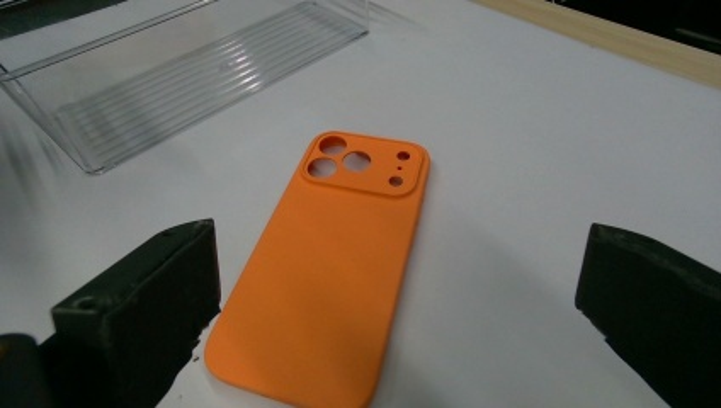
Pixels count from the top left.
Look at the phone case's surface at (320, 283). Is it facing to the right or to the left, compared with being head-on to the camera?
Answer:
Left.
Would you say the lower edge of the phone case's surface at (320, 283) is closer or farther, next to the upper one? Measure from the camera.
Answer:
Closer.
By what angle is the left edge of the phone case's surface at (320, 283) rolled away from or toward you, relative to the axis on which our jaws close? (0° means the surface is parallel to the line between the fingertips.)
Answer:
Away by 5 degrees.
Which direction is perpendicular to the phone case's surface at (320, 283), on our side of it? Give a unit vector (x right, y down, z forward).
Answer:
(-0.07, -0.60, -0.79)
